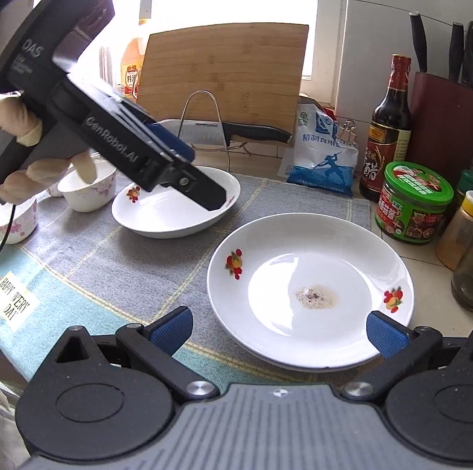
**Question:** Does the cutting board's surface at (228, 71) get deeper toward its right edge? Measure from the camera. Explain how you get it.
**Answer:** Normal (right, down, forward): x=-0.31, y=0.28, z=-0.91
Result: no

